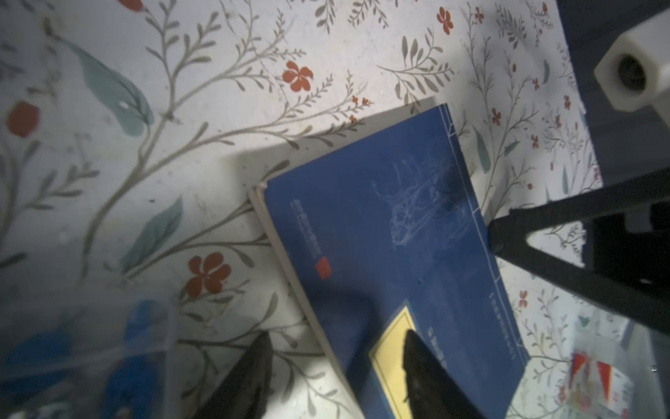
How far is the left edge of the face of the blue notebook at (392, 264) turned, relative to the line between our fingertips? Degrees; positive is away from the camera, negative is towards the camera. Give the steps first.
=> Normal (right, down, forward): (0.52, -0.09, -0.85)
Line between the fingertips: (1.00, 0.00, 0.01)
Result: -30
